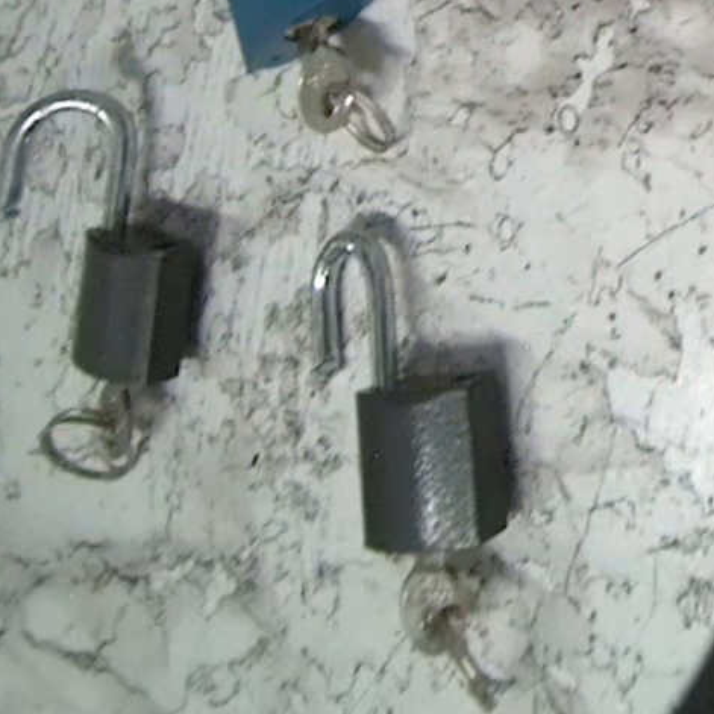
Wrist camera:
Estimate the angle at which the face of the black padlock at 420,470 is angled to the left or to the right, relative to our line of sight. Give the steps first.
Normal (right, down, forward): [-0.75, 0.20, -0.62]
Result: left by 48°

